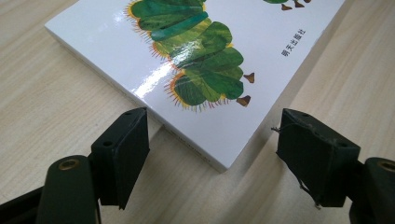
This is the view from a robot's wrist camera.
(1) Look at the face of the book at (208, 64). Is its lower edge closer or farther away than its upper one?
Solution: closer
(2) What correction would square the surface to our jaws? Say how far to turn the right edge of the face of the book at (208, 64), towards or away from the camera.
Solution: turn it 4 deg towards the camera
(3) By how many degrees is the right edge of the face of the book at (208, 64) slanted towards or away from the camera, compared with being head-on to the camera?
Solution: 7 deg away from the camera
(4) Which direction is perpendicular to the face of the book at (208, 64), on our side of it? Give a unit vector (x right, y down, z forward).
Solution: (0.06, -0.36, -0.93)
